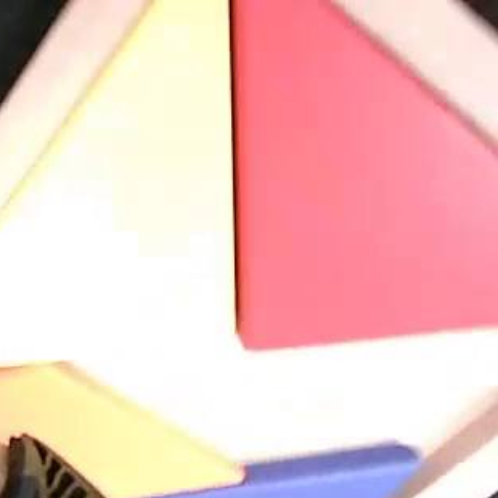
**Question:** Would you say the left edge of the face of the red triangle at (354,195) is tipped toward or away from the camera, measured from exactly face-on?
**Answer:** Toward.

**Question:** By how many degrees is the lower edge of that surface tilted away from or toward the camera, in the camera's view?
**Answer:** Away by 18 deg.

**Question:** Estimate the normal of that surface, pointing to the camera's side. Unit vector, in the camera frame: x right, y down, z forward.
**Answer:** [0.24, 0.34, -0.91]

